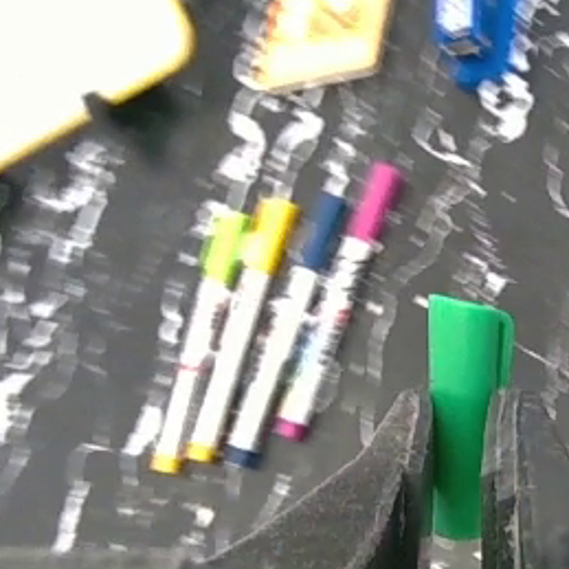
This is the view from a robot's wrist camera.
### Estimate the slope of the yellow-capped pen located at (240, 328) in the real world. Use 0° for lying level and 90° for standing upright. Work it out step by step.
Ends: lower (198, 461); upper (280, 199)
Axis, upper to lower (right, down, forward): [-0.27, 0.91, -0.30]
Up: [-0.61, -0.40, -0.68]
Result: 0 degrees

